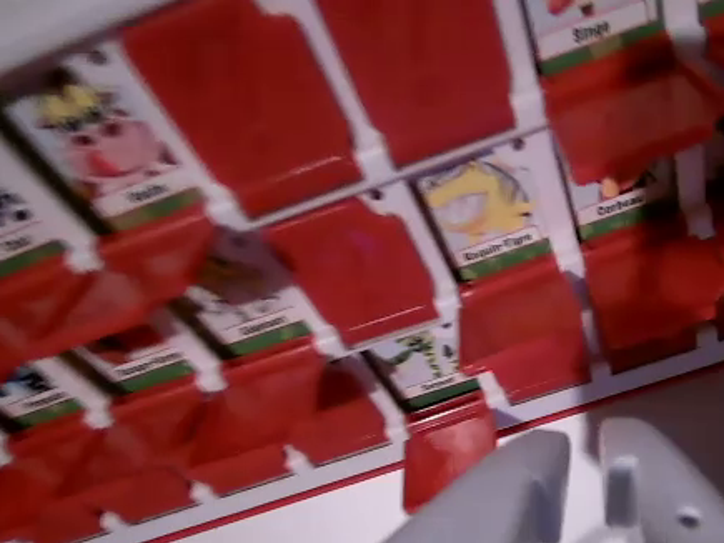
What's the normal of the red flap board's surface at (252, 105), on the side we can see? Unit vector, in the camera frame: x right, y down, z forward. x=0.00, y=0.55, z=-0.84
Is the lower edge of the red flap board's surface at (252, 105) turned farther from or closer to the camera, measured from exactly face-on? Farther
